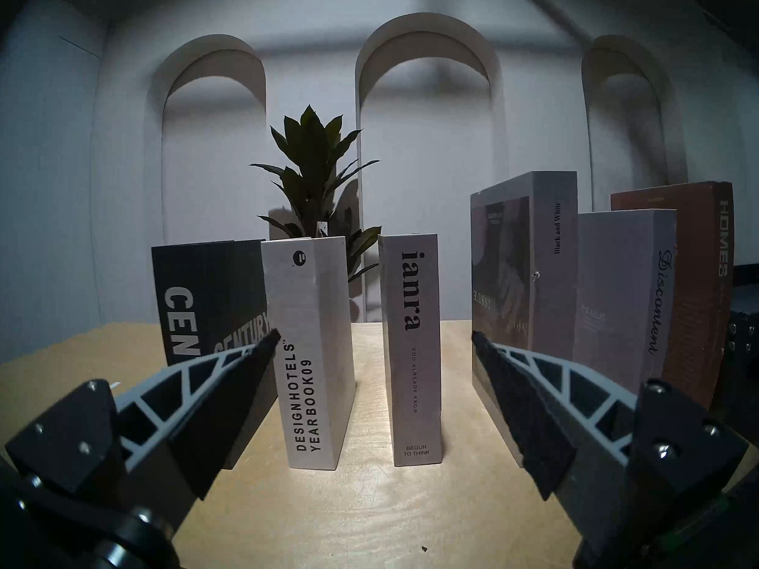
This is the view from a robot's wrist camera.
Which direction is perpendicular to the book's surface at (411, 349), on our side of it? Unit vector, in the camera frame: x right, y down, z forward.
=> (0.04, 0.16, -0.99)
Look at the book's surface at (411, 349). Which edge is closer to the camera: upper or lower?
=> upper
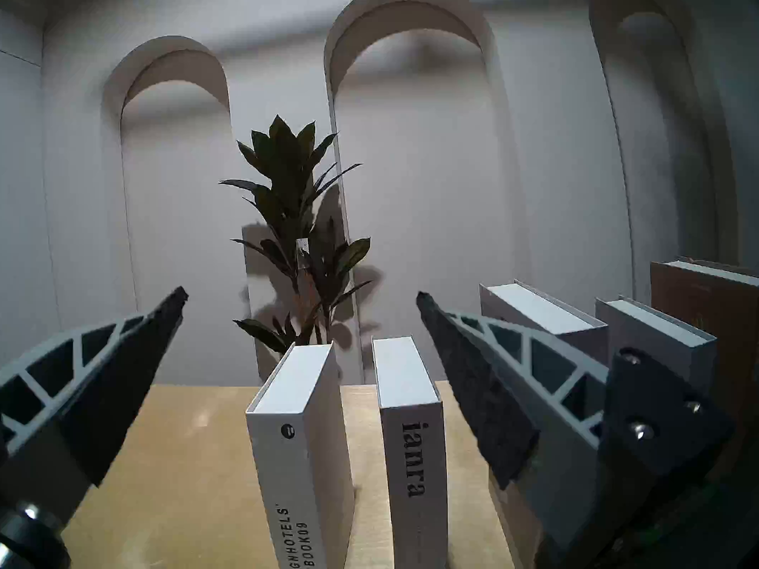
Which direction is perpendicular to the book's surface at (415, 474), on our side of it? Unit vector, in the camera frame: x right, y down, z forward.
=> (0.07, 0.18, -0.98)
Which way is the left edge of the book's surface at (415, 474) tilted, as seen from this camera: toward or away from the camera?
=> toward
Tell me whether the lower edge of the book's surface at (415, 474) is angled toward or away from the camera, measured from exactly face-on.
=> away
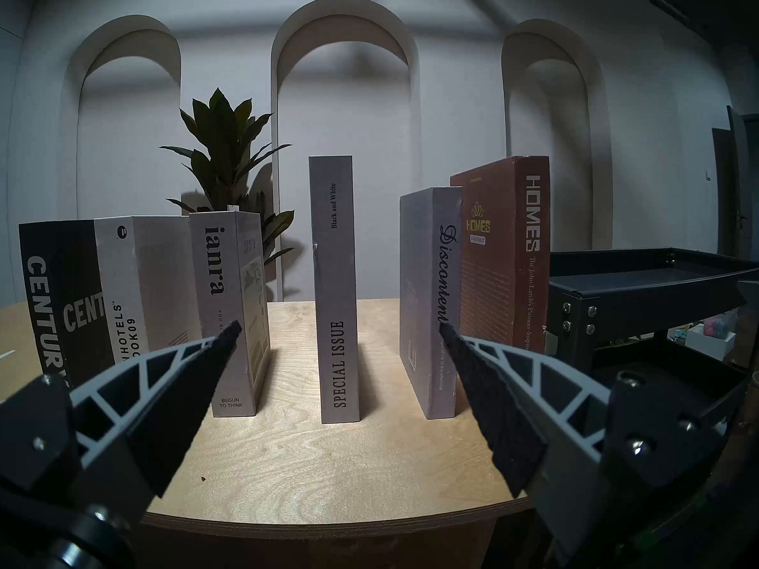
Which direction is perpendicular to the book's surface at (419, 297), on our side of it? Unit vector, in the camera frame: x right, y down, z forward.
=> (-0.99, 0.04, -0.15)
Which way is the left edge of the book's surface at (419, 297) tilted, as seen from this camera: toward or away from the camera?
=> away
